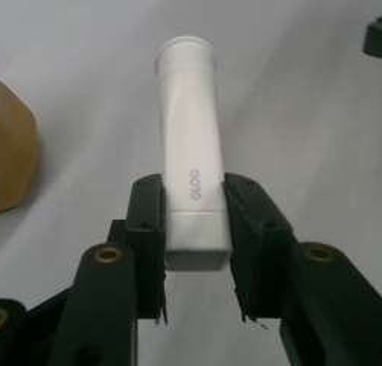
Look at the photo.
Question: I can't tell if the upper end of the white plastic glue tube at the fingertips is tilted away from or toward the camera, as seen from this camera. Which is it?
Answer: Away

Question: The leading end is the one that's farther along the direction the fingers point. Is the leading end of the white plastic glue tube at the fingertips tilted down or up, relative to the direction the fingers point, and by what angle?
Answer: Up by 44°

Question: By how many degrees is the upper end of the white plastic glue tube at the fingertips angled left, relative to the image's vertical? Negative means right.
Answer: 3

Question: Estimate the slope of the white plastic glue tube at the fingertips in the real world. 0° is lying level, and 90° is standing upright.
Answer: 3°

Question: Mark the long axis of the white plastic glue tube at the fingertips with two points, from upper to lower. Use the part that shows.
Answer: column 186, row 36 and column 200, row 269

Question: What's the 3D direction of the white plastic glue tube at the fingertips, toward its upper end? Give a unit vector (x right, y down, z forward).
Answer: (-0.05, -0.89, 0.46)

